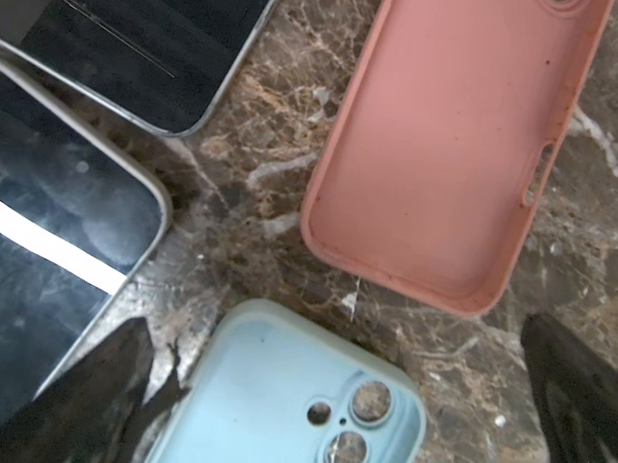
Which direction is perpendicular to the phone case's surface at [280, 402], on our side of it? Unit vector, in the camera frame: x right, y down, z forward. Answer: [0.09, 0.37, -0.93]
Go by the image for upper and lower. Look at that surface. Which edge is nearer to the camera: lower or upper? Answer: The upper edge
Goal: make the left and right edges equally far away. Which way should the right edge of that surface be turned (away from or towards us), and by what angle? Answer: Turn it towards us by 3°
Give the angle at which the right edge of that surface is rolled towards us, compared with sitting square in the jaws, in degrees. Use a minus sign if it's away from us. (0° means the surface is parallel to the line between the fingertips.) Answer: -9
